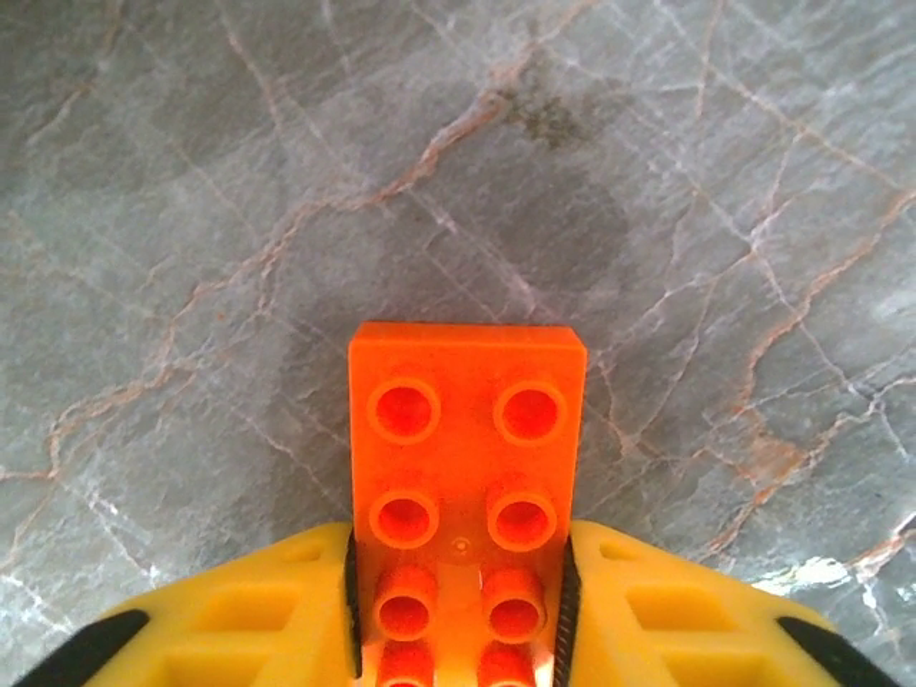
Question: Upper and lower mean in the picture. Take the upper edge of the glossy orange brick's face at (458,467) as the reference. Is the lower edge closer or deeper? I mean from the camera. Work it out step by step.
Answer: Normal (right, down, forward): [0.00, 0.26, -0.97]
Result: Deeper

